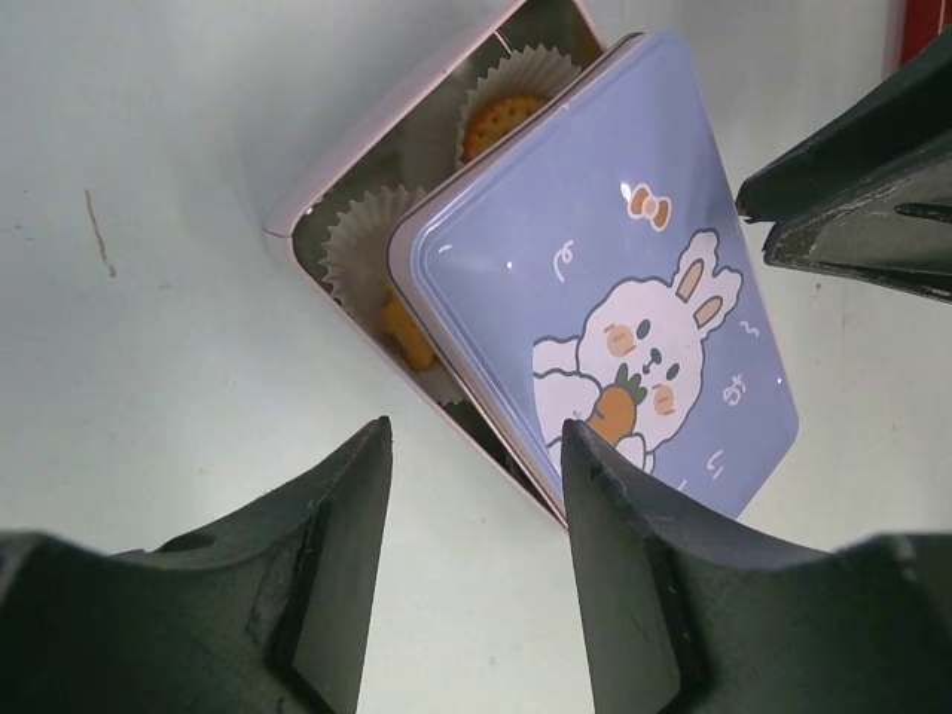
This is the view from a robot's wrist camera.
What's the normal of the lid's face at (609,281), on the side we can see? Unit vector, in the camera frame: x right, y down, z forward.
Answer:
[0.51, 0.21, -0.83]
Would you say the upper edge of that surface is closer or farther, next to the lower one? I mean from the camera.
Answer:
Closer
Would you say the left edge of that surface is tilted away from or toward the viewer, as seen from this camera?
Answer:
Toward
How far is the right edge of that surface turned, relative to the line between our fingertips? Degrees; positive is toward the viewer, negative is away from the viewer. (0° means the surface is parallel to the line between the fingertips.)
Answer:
-32
